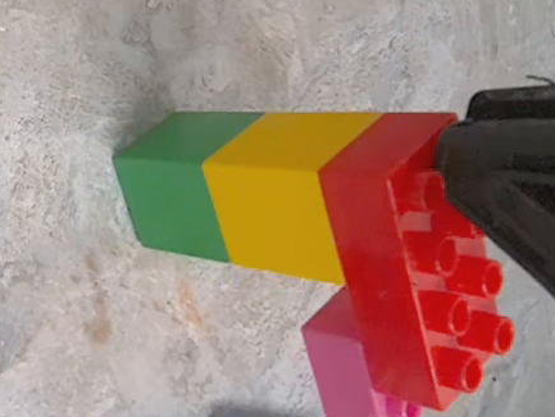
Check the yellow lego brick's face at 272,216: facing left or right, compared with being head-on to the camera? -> Left.
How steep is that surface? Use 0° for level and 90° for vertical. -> 87 degrees.
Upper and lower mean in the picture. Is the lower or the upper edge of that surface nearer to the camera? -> Upper.
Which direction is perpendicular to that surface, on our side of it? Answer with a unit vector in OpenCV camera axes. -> [-0.54, 0.45, -0.71]
